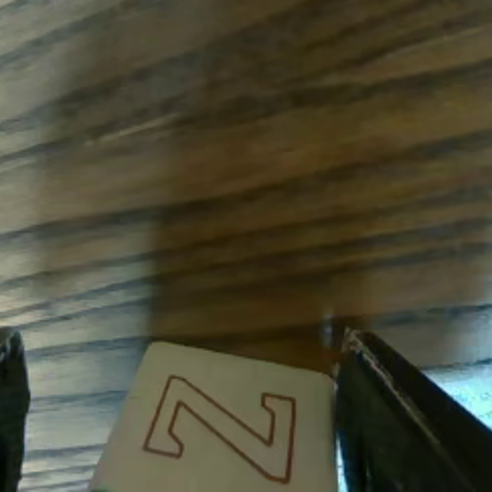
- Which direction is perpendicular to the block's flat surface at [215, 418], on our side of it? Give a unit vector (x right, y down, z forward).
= x=0.07, y=-0.88, z=-0.47
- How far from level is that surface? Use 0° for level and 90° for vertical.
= 88 deg
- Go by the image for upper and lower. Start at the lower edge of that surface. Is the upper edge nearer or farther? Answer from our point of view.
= farther
